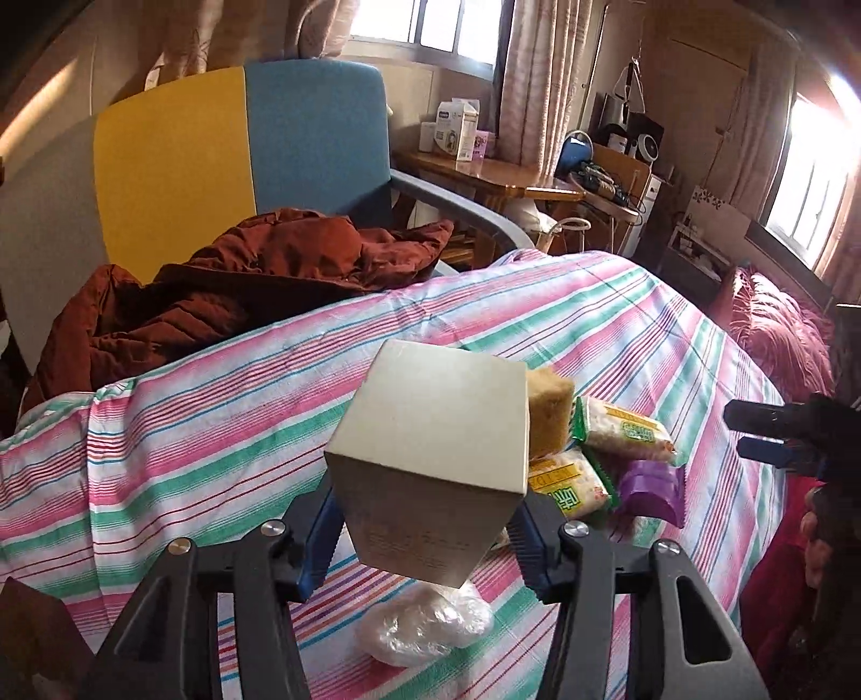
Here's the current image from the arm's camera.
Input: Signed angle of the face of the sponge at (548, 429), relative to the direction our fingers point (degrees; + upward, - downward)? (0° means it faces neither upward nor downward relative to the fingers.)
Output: -5
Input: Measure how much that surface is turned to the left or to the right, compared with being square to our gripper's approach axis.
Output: 16° right.
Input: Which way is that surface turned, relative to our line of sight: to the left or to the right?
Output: Right.
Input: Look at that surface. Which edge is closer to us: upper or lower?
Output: Upper.
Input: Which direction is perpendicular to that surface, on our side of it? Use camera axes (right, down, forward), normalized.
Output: x=0.31, y=0.27, z=-0.91
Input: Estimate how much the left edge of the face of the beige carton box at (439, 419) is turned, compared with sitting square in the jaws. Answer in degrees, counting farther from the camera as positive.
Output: -2
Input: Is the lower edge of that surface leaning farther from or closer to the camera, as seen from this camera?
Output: Closer.
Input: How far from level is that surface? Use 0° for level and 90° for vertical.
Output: 4°.
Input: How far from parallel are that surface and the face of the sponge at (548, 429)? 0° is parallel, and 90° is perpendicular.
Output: 67°.
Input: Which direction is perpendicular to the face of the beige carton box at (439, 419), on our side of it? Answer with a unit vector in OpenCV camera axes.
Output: x=0.07, y=-0.77, z=-0.63
